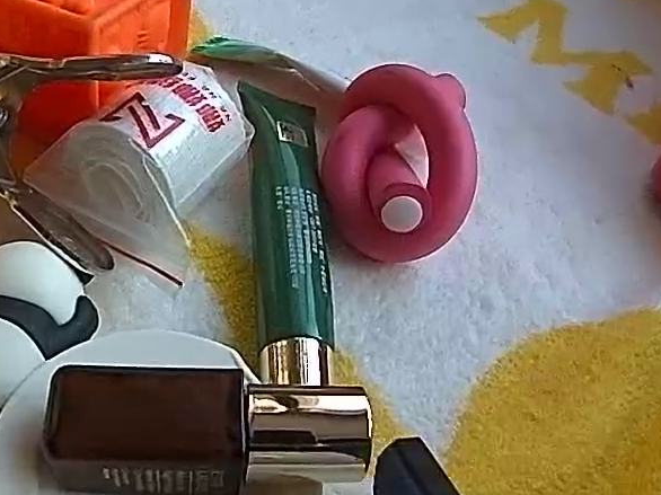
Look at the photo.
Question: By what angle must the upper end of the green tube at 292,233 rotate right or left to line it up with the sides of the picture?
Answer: Turn it 3 degrees right

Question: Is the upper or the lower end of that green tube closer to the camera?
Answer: Lower

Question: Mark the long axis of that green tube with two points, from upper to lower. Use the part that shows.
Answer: 281,80 and 297,386

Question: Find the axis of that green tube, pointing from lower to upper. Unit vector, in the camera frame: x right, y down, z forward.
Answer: x=-0.07, y=-0.77, z=0.64

